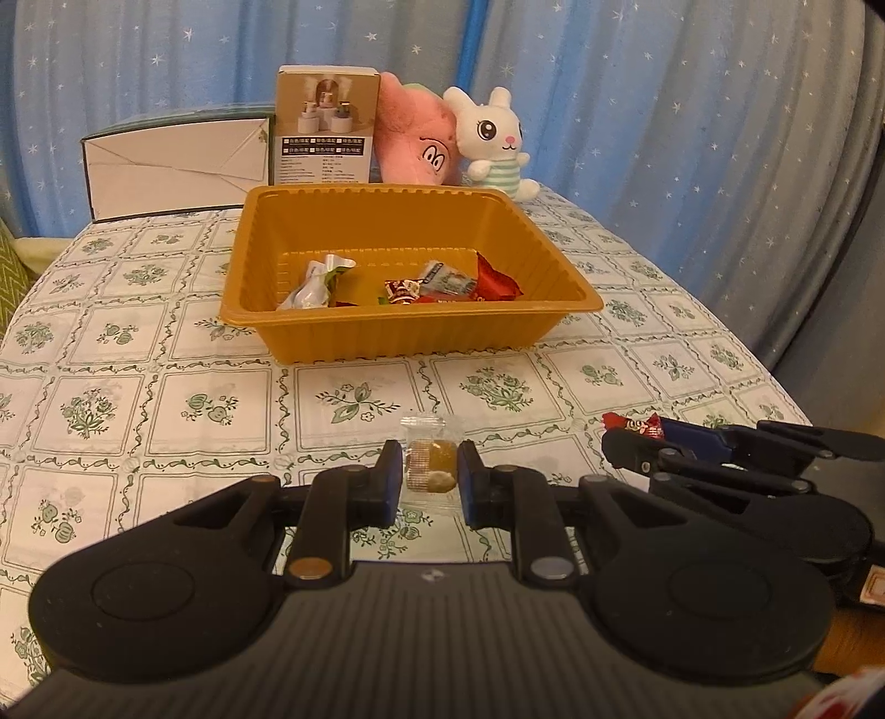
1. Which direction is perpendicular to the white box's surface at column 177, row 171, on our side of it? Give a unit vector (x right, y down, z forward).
x=0.31, y=0.61, z=-0.73
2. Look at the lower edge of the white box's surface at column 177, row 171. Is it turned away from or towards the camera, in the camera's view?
away from the camera
